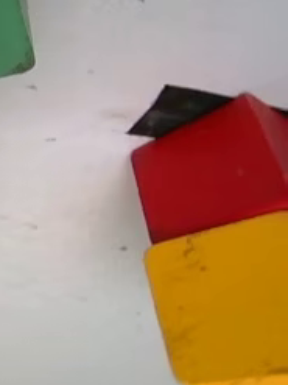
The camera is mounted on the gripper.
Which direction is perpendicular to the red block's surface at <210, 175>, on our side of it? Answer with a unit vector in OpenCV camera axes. [-0.58, -0.43, -0.69]
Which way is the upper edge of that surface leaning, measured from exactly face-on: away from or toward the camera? away
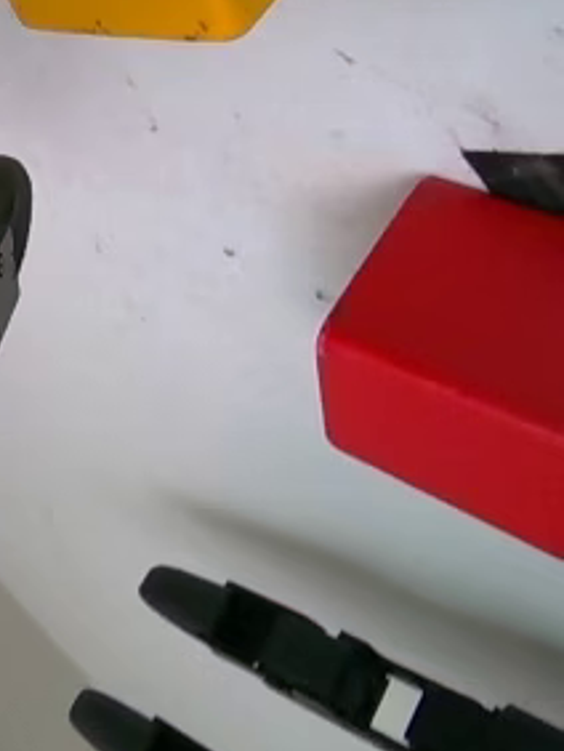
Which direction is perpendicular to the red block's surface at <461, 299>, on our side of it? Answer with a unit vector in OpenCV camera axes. [-0.02, -0.54, -0.84]
